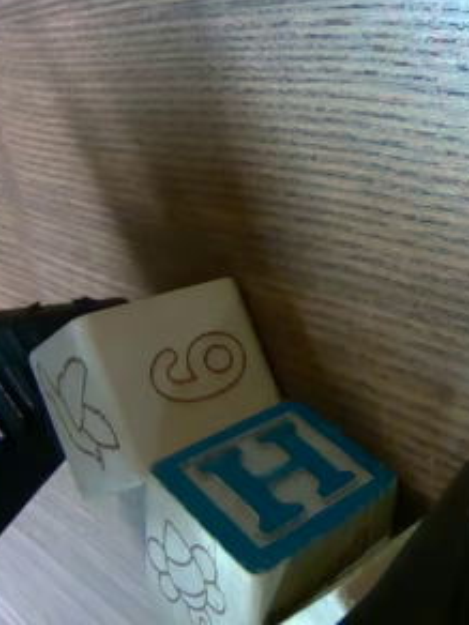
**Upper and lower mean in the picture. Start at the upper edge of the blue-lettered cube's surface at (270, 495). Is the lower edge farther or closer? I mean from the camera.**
Closer.

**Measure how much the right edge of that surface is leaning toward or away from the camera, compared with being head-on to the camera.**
Toward by 1°.

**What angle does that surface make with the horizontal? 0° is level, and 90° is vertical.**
86°.

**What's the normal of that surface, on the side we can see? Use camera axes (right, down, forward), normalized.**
x=-0.01, y=-0.82, z=-0.57

